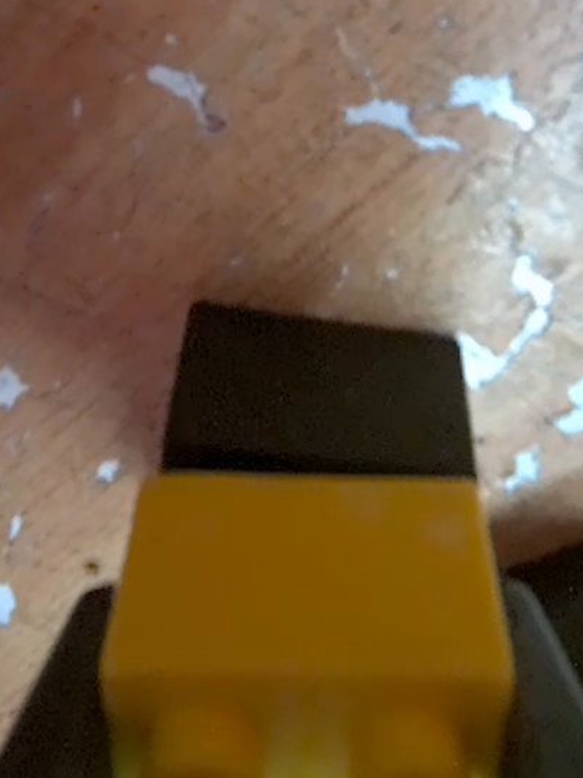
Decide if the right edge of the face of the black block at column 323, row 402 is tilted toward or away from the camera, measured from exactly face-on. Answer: away
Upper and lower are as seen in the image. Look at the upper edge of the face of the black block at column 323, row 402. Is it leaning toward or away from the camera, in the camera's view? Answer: away
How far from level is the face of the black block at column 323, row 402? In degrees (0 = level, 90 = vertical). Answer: 86°
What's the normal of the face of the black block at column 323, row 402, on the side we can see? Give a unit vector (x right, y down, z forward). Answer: x=0.13, y=-0.66, z=-0.74
